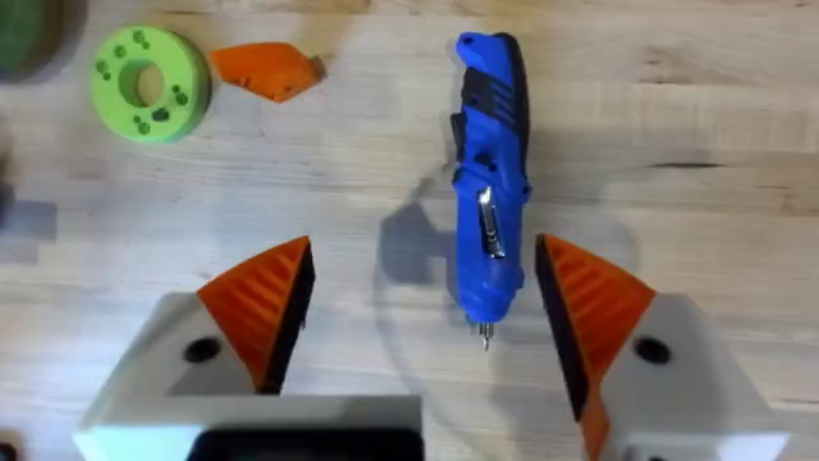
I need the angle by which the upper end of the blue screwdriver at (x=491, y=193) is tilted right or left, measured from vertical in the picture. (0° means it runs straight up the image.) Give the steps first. Ends: upper (x=498, y=31); lower (x=484, y=348)
Result: right by 3 degrees
